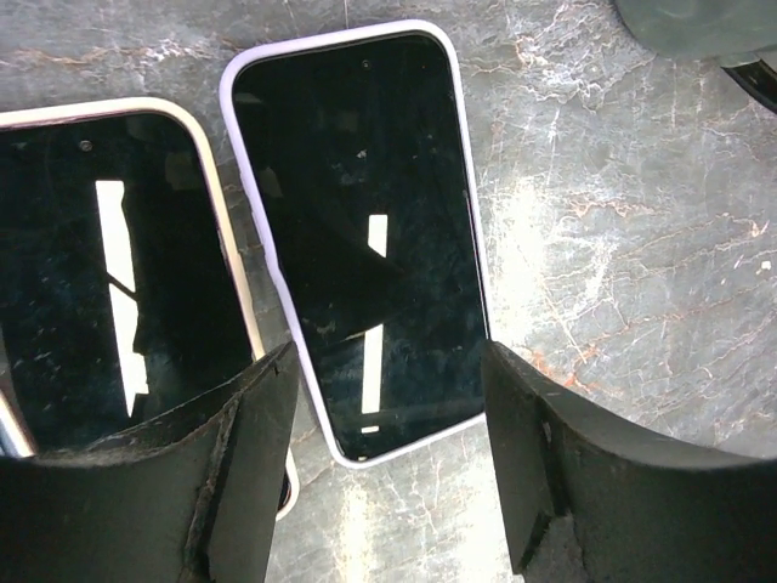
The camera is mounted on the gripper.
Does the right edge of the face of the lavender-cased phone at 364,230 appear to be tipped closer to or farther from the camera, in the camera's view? Farther from the camera.
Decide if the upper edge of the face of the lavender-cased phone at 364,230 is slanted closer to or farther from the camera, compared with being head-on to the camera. Closer to the camera.
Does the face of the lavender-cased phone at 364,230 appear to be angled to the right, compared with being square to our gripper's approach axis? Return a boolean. True
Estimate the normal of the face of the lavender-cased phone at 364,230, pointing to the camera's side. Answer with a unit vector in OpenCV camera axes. [0.34, 0.30, -0.89]
